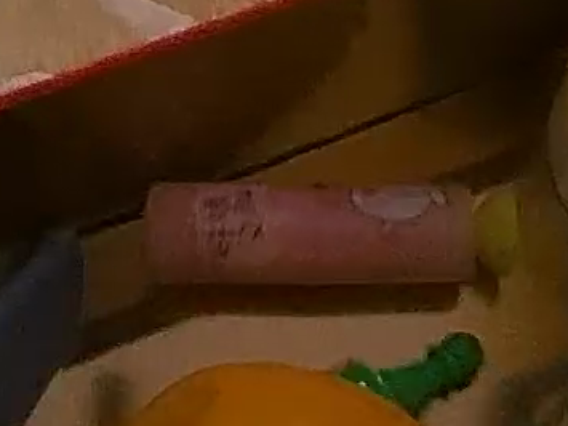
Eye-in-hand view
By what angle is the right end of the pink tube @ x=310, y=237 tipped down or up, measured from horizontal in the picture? 1 deg down
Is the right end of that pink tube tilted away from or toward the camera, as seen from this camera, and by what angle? 4 deg away from the camera
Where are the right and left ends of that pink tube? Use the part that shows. x=475, y=239 and x=144, y=232
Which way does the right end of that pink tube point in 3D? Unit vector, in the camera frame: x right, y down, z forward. [1.00, 0.03, 0.05]
